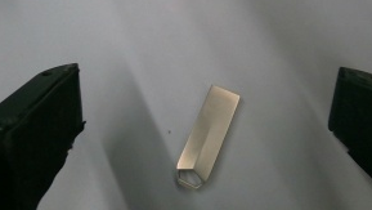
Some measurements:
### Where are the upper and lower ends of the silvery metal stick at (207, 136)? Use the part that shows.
(227, 90) and (186, 187)

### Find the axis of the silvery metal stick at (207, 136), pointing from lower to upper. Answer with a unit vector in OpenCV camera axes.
x=0.42, y=-0.88, z=0.20

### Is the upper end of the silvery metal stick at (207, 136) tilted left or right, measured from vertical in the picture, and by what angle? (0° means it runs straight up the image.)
Right by 23°.

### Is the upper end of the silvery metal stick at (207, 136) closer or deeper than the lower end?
Deeper.

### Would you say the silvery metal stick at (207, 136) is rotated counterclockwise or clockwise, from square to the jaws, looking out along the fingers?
Clockwise.

